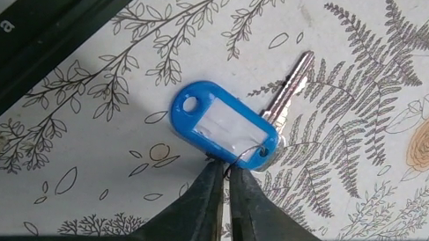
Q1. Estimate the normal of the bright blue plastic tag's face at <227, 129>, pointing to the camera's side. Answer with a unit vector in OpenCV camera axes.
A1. [0.38, 0.41, -0.83]

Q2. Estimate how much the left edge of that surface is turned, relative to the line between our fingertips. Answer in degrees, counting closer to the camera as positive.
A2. 25

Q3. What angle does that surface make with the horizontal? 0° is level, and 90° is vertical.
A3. 2°

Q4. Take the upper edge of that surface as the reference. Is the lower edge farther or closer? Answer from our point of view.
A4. farther

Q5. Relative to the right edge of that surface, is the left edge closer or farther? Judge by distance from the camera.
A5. closer

